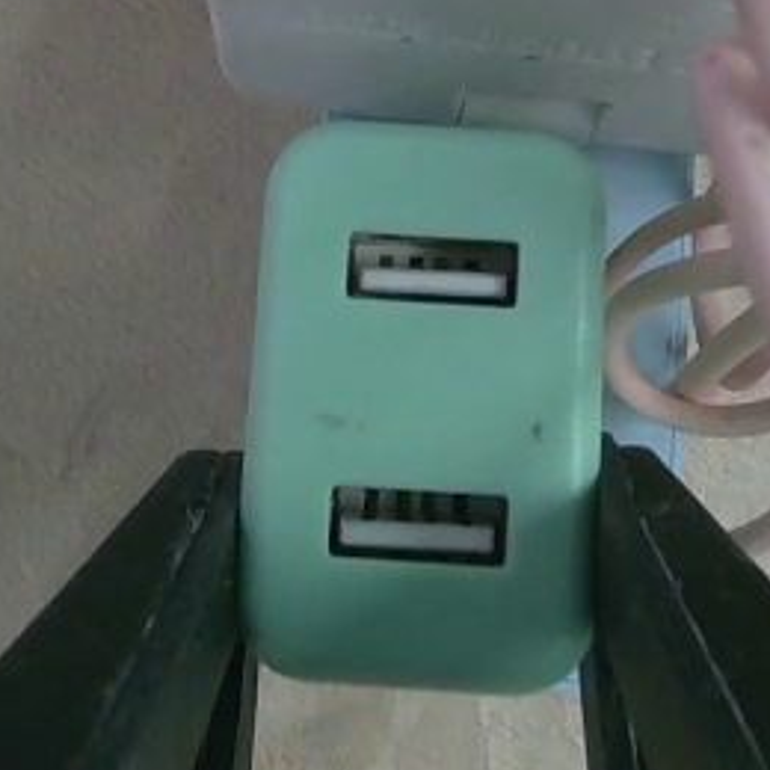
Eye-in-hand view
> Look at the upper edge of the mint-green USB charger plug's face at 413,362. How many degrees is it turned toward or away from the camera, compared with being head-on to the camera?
Away from the camera by 4 deg.
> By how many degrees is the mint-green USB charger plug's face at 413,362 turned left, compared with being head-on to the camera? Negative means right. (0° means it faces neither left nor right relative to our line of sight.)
-2
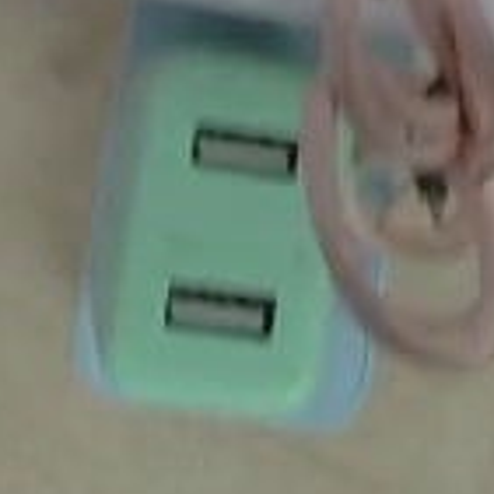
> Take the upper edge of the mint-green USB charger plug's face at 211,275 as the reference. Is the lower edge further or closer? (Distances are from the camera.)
Further.
